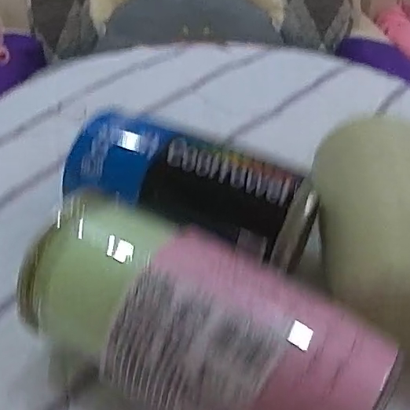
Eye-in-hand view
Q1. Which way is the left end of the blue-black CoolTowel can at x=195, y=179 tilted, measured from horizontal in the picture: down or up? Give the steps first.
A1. Ends: left x=74, y=137; right x=311, y=232
Result: Up.

